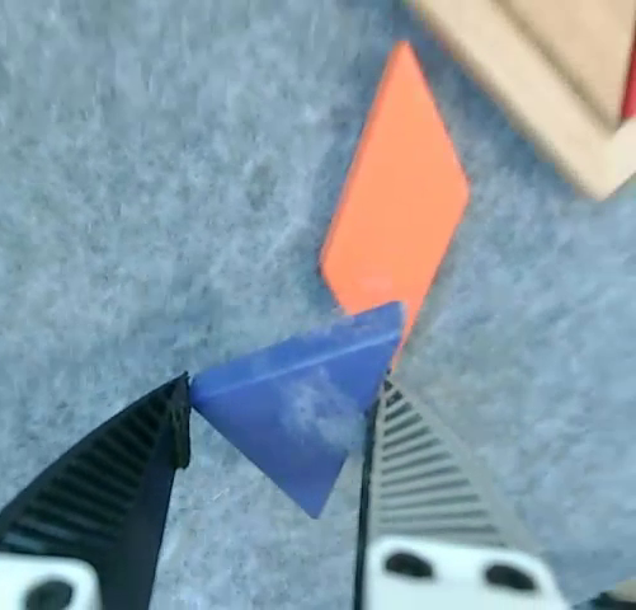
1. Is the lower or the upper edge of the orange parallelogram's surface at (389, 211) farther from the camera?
The lower edge.
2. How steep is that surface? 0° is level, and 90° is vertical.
2°.
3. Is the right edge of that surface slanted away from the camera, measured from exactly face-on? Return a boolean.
True
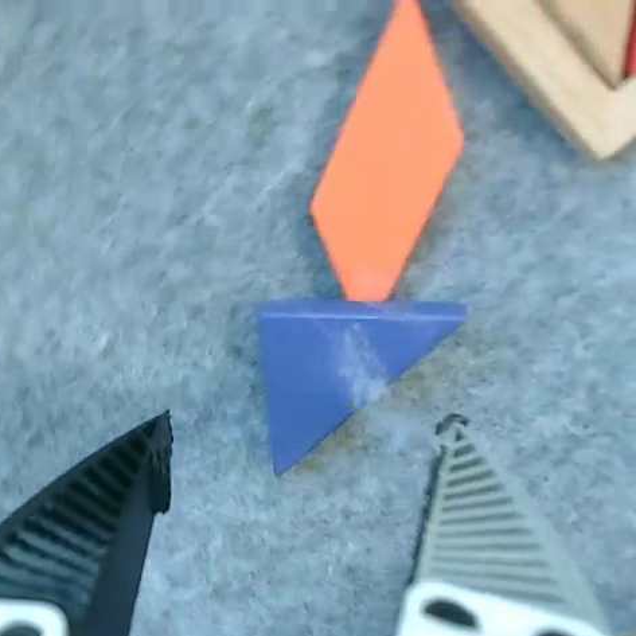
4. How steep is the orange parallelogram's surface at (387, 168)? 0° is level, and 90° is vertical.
2°.
